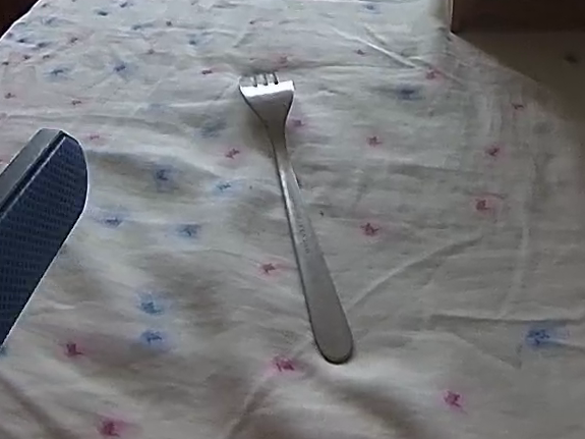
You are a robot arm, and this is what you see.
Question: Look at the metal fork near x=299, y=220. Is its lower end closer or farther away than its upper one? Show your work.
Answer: Ends: lower x=341, y=364; upper x=260, y=73
Axis, upper to lower (right, down, forward): [0.19, 0.75, -0.64]
Result: closer

